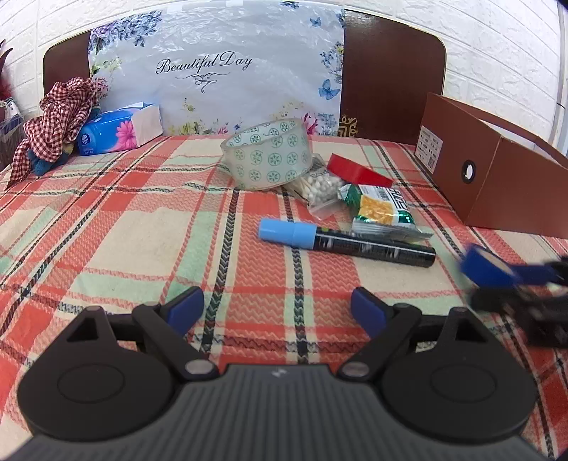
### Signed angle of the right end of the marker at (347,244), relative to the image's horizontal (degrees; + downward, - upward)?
11

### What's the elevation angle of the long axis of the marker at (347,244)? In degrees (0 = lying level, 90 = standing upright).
3°.

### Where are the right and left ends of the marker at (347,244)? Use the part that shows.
(434,261) and (258,227)

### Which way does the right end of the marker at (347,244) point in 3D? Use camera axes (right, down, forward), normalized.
[0.98, 0.19, -0.05]

